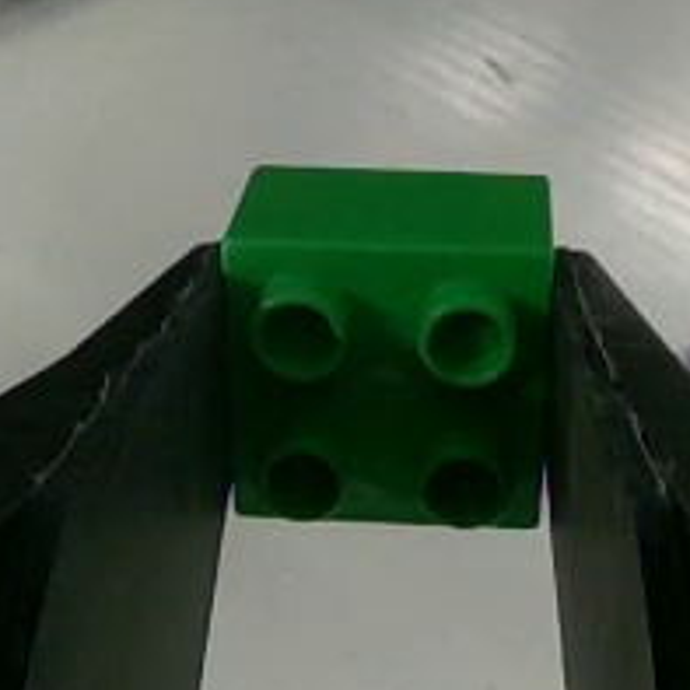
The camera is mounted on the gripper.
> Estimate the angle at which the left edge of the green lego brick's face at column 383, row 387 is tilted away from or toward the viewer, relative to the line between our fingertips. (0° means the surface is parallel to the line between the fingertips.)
Away by 3 degrees
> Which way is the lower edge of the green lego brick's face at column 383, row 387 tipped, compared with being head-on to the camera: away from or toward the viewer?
Away
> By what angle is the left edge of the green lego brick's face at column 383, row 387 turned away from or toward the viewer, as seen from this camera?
Away by 7 degrees
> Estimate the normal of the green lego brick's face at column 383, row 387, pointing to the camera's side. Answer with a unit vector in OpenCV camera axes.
x=-0.13, y=0.46, z=-0.88
